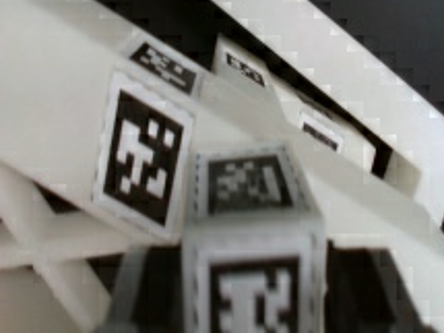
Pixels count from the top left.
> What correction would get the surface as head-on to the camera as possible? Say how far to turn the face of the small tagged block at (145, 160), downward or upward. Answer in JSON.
{"turn": "up", "degrees": 19}
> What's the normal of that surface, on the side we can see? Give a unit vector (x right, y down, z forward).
[-0.02, 0.34, -0.94]
